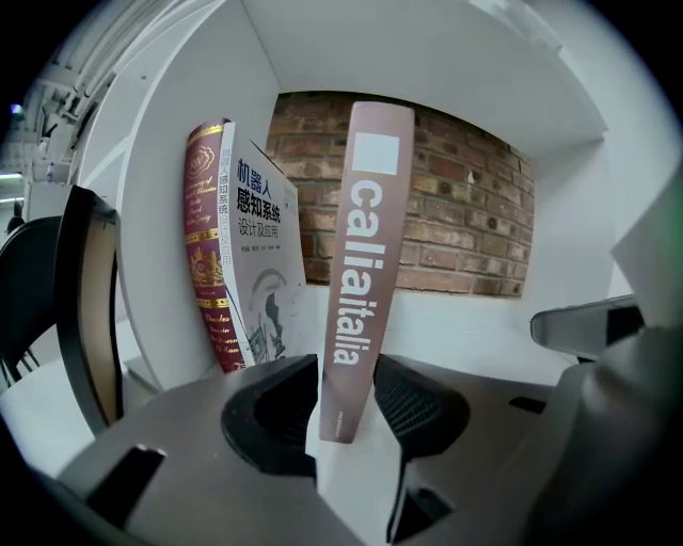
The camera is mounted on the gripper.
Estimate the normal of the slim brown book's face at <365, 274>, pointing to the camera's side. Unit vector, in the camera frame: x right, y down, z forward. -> [-0.09, 0.17, -0.98]
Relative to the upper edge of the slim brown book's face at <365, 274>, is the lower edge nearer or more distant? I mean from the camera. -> more distant
